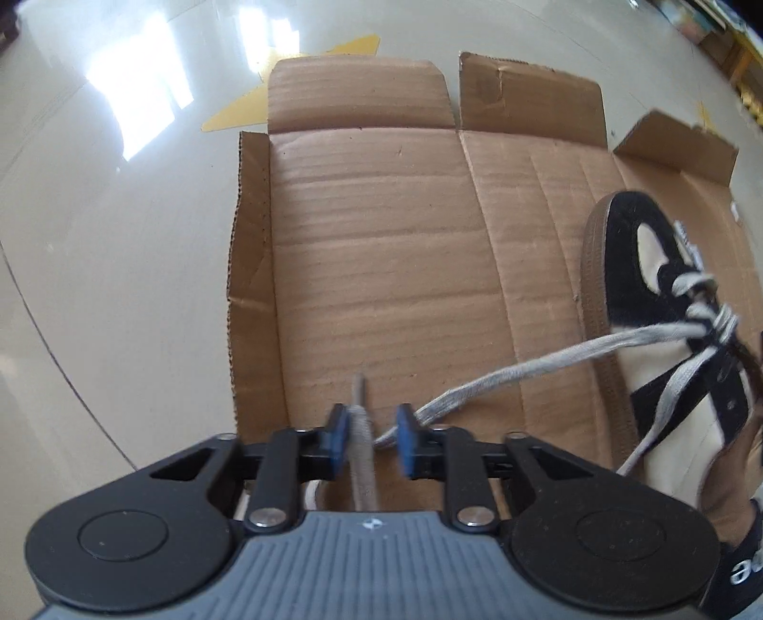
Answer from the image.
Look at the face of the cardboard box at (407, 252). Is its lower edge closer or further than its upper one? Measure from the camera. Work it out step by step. Normal (right, down, forward): x=0.13, y=-0.21, z=-0.97
Result: Closer
